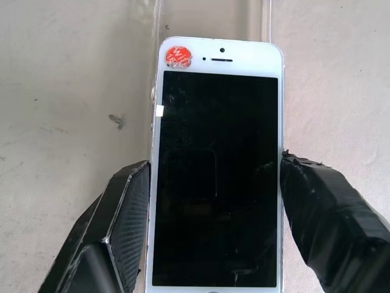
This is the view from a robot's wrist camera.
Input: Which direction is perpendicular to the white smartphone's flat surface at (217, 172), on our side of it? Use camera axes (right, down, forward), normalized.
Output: [0.02, -0.14, -0.99]
